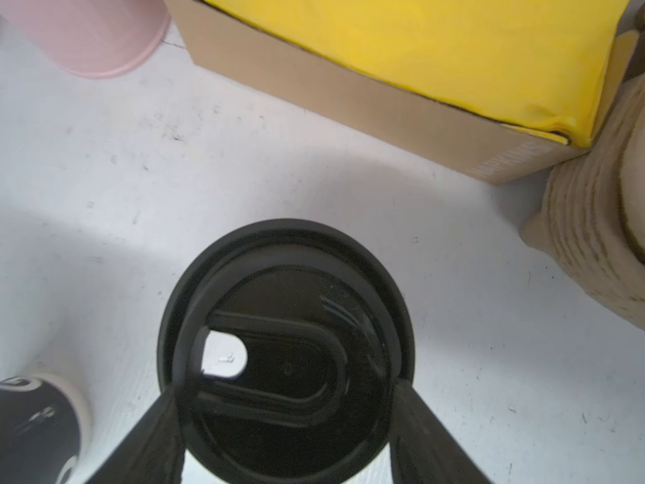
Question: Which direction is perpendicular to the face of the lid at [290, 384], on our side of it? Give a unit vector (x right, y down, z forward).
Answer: (0.14, -0.05, -0.99)

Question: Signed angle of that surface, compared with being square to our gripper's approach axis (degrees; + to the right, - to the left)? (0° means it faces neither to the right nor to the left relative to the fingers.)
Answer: -2

